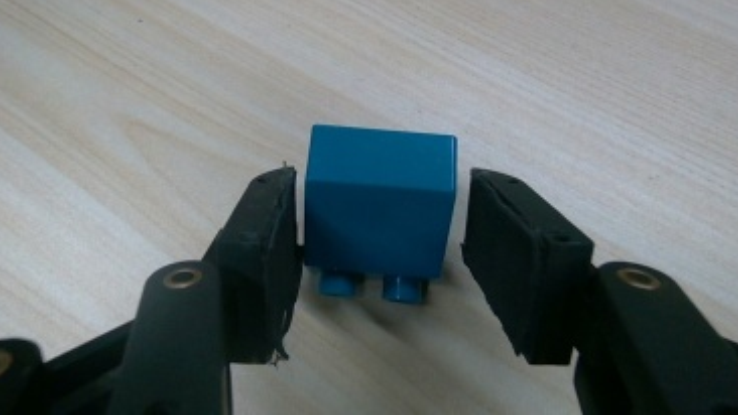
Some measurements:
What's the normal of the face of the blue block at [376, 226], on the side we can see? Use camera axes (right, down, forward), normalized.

x=-0.02, y=0.42, z=-0.91

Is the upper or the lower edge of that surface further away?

lower

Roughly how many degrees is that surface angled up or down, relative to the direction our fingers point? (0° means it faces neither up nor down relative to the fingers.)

2 degrees down

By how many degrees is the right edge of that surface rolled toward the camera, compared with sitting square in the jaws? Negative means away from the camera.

5

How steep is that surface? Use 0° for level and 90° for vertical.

40 degrees

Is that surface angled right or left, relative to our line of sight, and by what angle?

1 degree left

